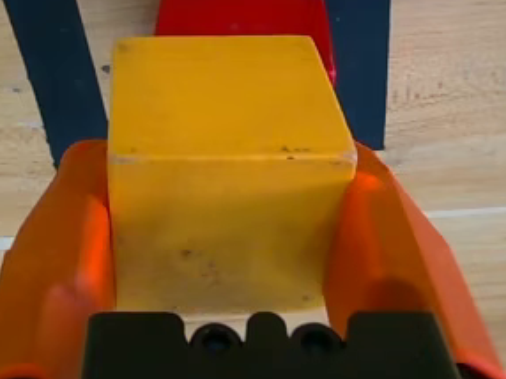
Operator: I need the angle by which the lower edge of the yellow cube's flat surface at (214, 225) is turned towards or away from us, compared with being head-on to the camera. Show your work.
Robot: Normal (right, down, forward): [0.11, 0.68, -0.72]
Result: 46° away
